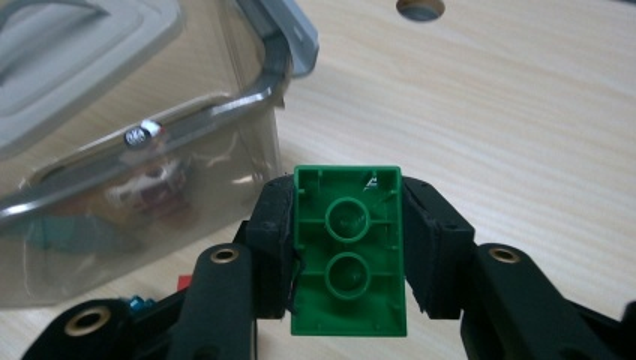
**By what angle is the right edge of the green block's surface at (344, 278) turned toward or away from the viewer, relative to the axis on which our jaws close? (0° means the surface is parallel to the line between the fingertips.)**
Away from the viewer by 2 degrees.

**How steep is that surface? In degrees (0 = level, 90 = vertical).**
8 degrees.

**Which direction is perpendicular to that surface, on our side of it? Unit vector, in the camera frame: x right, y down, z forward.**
(0.04, -0.34, -0.94)

